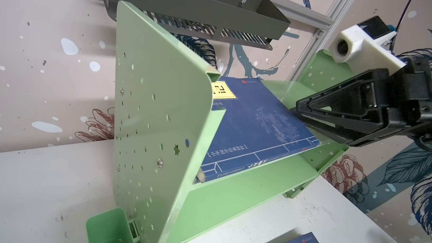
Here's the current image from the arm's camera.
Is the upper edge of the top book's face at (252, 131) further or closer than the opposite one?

further

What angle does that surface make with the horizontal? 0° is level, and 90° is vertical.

9°

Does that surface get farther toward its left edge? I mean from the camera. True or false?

false

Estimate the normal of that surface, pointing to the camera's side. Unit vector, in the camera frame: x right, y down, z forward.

(0.40, -0.70, -0.58)

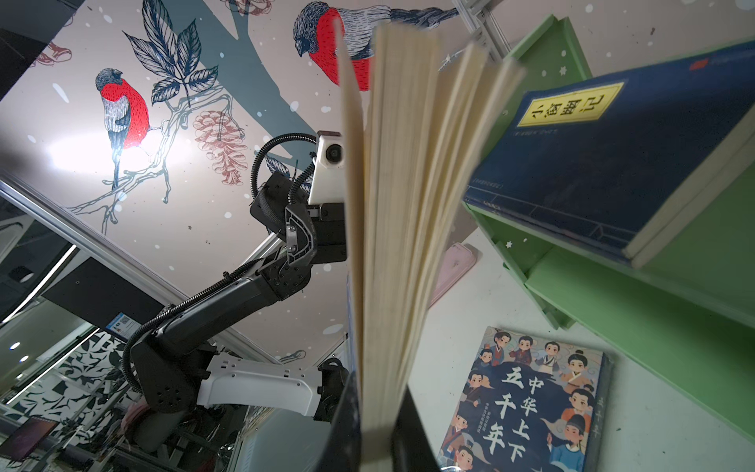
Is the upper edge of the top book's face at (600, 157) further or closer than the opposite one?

further

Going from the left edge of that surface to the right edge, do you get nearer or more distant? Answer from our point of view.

nearer

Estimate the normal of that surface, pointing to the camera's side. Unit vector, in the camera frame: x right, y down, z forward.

(-0.78, -0.54, -0.32)

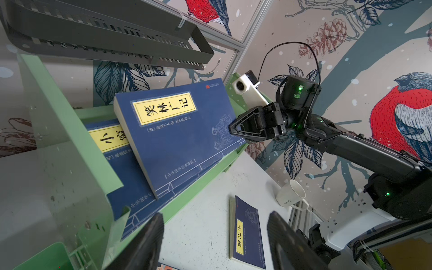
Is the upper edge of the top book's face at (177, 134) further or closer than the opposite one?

further

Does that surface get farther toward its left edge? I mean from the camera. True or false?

false

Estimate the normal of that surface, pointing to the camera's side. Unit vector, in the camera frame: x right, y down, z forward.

(0.59, -0.25, -0.77)

